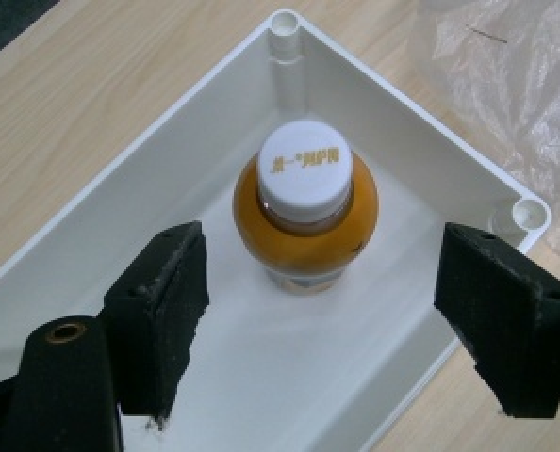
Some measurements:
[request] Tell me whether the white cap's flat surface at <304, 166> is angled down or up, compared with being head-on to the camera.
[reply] up
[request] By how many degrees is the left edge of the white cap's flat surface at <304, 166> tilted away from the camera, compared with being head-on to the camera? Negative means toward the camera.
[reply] 0
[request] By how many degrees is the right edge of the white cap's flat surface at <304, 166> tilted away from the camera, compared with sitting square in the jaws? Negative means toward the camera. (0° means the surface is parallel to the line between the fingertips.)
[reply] -2
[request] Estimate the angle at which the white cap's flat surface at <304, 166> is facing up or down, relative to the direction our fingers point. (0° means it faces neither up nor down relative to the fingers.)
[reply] 27° up
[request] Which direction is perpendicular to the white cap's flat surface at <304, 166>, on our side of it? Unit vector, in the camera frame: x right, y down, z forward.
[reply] x=-0.06, y=-0.16, z=-0.98
